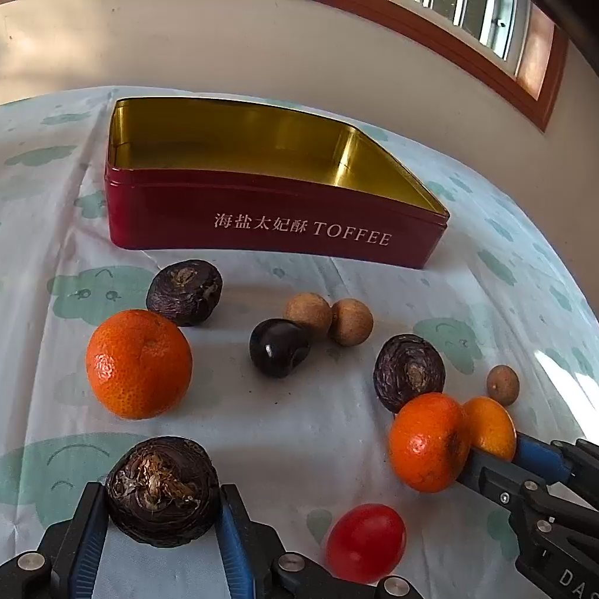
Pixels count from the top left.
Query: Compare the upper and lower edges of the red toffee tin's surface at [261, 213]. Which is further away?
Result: Lower.
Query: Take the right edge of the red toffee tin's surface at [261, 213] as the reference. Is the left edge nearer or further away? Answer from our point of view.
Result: Nearer.
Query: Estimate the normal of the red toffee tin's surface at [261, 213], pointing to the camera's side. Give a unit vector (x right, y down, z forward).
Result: x=0.28, y=0.70, z=-0.66
